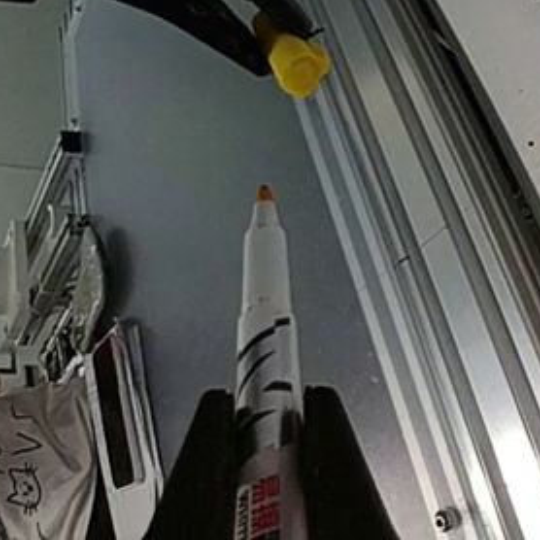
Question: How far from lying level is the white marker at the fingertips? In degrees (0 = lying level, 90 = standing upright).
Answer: 22 degrees.

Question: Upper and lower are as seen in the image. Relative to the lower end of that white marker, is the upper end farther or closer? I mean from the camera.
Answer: Farther.

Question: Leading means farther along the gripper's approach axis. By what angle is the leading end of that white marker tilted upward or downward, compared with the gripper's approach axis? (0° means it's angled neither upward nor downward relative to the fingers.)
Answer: 2 degrees up.

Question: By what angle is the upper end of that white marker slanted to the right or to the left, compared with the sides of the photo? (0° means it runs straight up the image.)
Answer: 0 degrees.

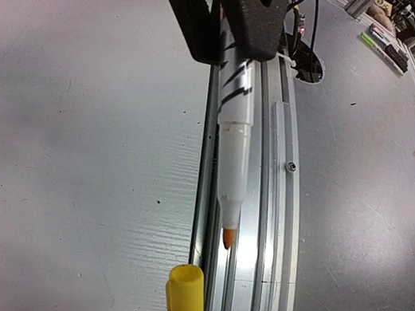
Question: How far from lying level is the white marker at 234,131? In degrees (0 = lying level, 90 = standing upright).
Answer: 24 degrees.

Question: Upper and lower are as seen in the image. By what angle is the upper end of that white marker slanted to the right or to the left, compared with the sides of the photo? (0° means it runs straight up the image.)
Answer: 1 degree right.

